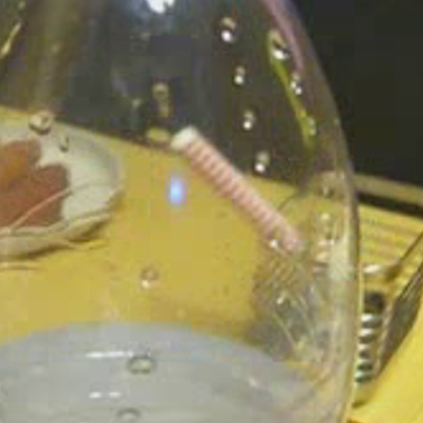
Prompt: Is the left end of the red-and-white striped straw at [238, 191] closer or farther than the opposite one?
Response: closer

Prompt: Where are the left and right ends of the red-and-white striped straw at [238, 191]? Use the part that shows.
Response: [176, 130] and [300, 251]

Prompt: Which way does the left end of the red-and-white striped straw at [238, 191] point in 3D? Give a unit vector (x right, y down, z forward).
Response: x=-0.63, y=-0.69, z=-0.35

